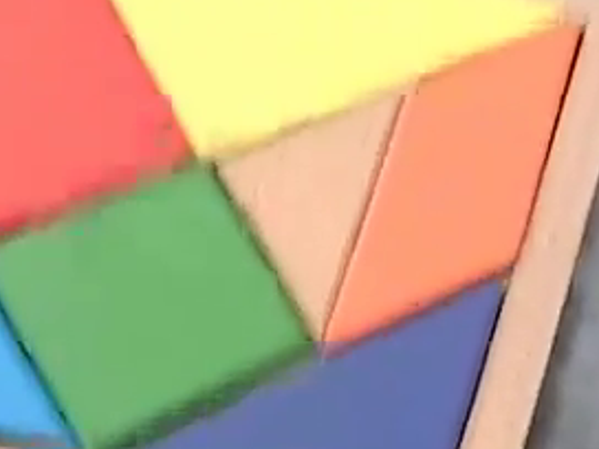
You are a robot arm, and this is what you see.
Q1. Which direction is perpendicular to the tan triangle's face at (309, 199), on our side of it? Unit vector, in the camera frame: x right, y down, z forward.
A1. x=-0.08, y=-0.45, z=-0.89

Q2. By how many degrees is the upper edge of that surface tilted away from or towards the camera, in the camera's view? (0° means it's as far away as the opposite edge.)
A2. away by 28 degrees

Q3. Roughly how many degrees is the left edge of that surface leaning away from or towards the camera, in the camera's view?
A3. away by 4 degrees

